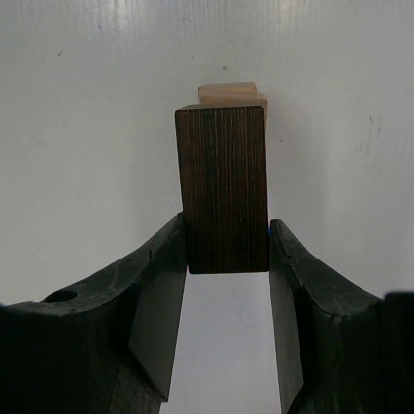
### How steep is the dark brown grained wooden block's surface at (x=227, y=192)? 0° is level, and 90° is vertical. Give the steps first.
Normal (right, down, forward): x=-0.09, y=0.32, z=-0.94
Up: x=-0.08, y=0.37, z=-0.93
Result: 3 deg

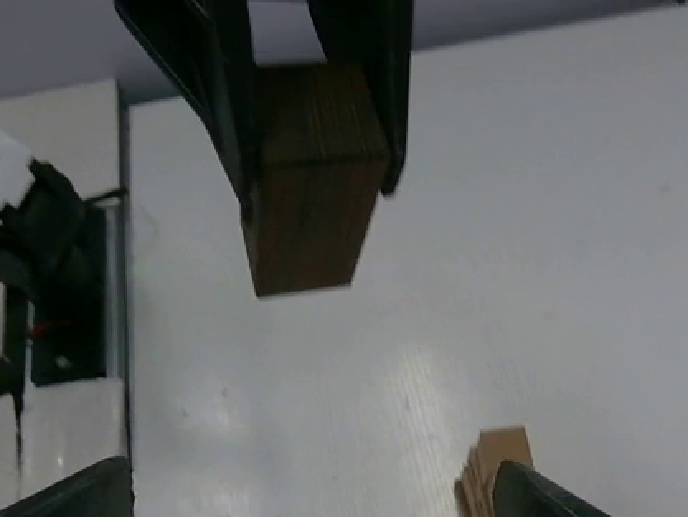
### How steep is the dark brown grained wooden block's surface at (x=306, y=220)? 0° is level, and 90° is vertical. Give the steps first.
Normal (right, down, forward): x=0.23, y=0.83, z=-0.50
Up: x=-0.09, y=-0.60, z=-0.80
Result: 83 deg

